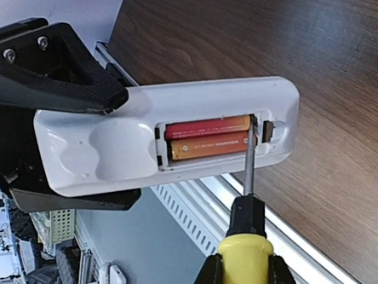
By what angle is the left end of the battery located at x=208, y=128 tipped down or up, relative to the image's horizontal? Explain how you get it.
Ends: left x=164, y=133; right x=251, y=122
Result: Down by 7 degrees
